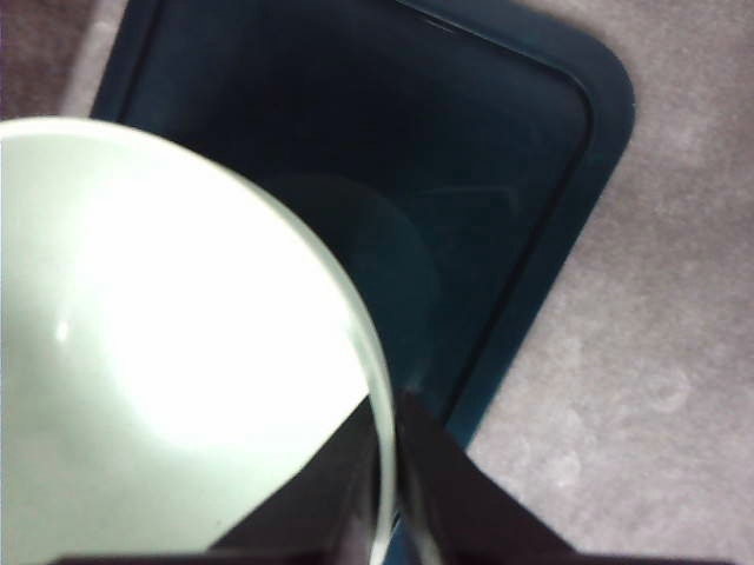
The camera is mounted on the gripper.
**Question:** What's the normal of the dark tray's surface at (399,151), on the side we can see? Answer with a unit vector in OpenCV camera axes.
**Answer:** (-0.17, 0.13, -0.98)

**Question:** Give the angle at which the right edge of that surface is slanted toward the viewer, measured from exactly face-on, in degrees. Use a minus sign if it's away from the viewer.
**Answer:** 7

